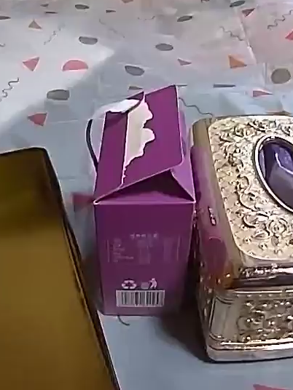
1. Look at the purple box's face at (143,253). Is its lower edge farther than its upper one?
Yes
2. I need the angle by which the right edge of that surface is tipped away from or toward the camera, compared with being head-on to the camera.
Away by 3 degrees
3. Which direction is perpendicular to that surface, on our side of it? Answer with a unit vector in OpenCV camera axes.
(0.04, 0.64, -0.76)
